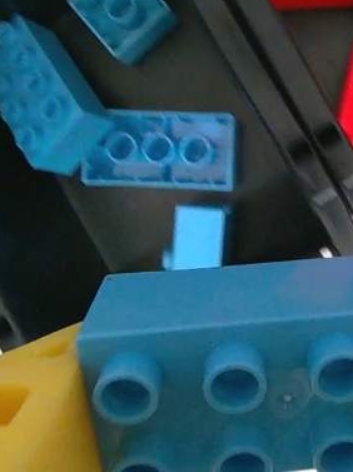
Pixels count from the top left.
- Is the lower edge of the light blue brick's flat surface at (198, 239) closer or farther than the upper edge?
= Farther
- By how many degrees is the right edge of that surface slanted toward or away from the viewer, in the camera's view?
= Toward by 10 deg
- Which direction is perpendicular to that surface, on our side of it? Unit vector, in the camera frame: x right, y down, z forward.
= x=-0.22, y=0.14, z=-0.97
